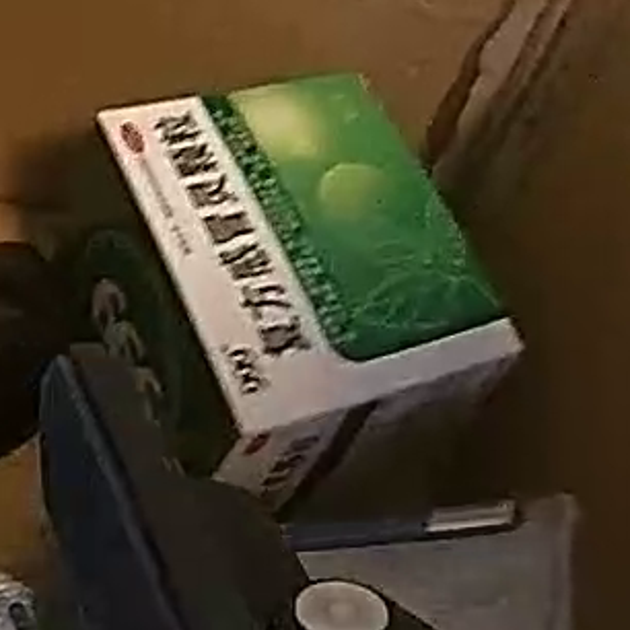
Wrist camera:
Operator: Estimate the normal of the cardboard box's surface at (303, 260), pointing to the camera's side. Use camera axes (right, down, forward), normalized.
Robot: (0.33, -0.54, -0.77)
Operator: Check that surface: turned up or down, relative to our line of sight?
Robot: Up
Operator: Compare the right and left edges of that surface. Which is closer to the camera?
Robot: Left
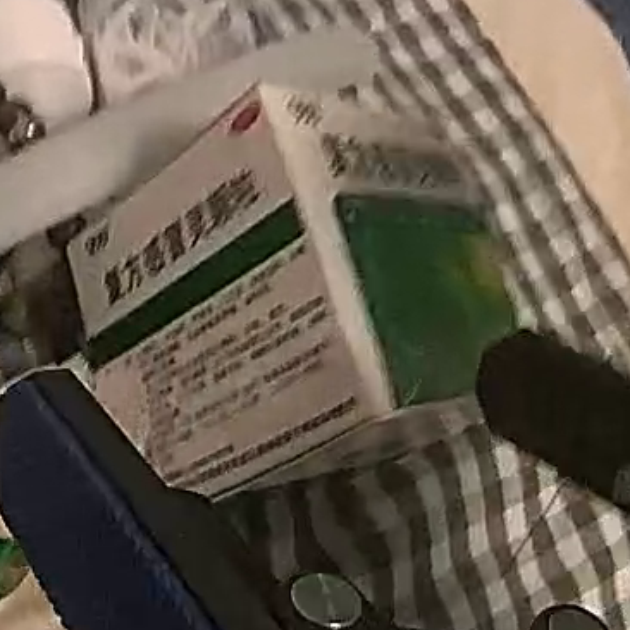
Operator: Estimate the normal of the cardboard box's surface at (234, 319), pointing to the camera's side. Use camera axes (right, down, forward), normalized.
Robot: (-0.57, 0.02, -0.82)
